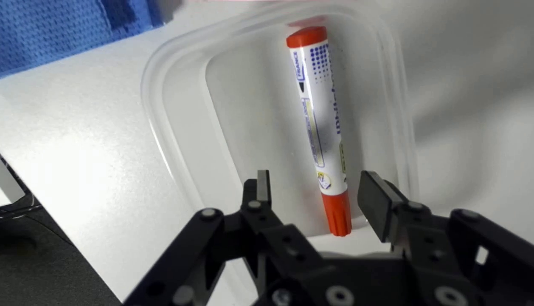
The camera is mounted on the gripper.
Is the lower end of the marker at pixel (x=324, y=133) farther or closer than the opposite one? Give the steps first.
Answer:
Ends: lower (x=343, y=236); upper (x=305, y=27)
Axis, upper to lower (right, down, forward): x=0.24, y=0.86, z=0.44
Result: Farther.
